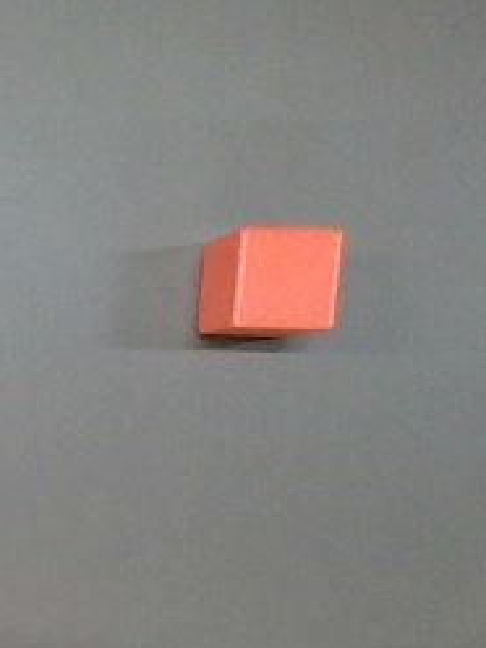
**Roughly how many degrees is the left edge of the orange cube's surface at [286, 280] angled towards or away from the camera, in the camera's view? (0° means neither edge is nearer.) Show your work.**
Normal (right, down, forward): x=0.34, y=-0.03, z=-0.94
Result: Towards by 22 deg.

